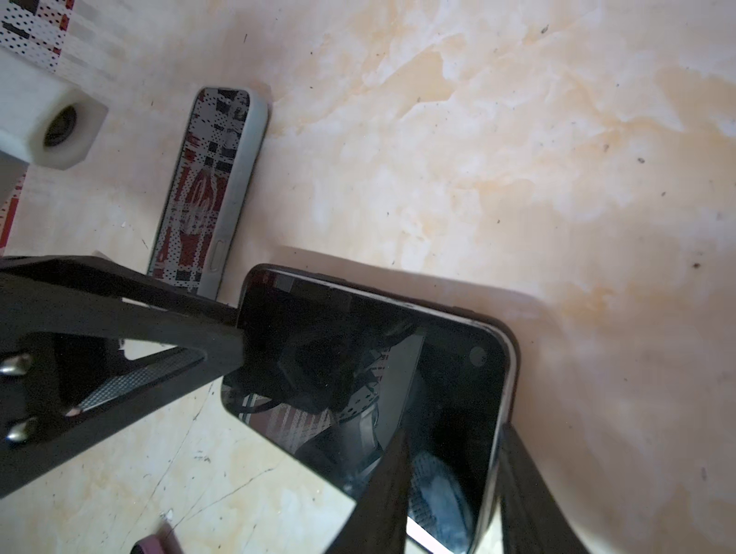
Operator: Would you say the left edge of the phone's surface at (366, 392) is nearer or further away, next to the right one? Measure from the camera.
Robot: further away
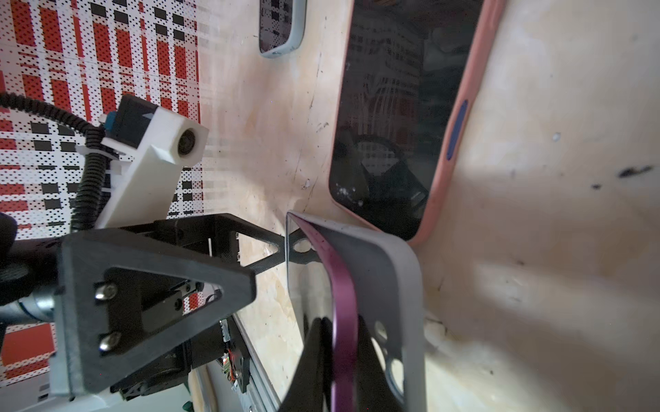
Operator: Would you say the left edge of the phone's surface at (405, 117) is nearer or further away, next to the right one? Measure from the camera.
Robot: further away
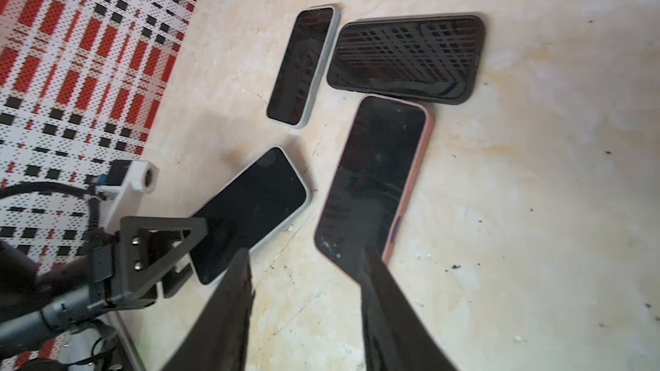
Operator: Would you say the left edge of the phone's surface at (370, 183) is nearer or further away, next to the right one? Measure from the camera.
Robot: further away
